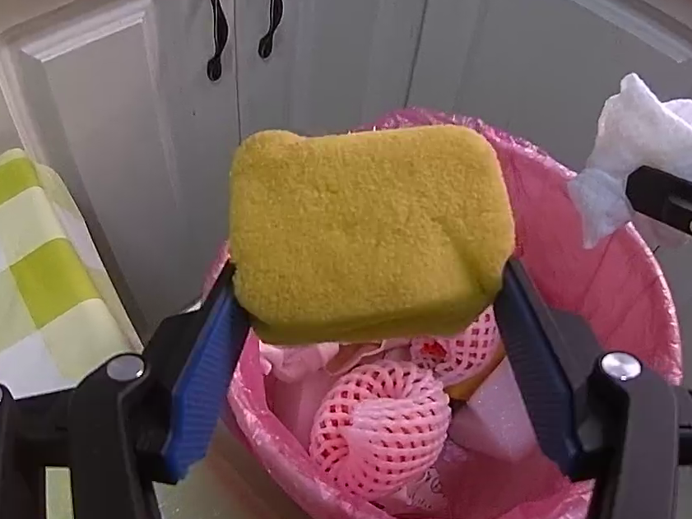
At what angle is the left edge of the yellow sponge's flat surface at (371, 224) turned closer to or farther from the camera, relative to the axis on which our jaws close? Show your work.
Normal (right, down, forward): (0.04, -0.20, -0.98)
Line between the fingertips: (1.00, 0.01, -0.04)
Result: Closer by 4°.
